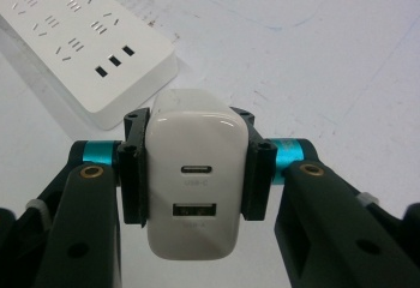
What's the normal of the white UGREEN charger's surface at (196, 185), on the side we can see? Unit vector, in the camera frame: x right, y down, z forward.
[0.14, 0.31, -0.94]

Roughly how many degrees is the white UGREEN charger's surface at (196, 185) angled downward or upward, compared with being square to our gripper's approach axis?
0 deg

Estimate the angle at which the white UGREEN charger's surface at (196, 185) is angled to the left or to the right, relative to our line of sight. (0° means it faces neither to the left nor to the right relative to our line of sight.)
5 deg right

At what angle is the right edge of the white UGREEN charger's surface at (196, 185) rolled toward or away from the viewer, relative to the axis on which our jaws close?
2 deg toward

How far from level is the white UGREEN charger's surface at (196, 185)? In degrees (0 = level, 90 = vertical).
42 deg

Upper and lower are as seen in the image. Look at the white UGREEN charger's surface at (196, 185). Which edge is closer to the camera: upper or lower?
upper

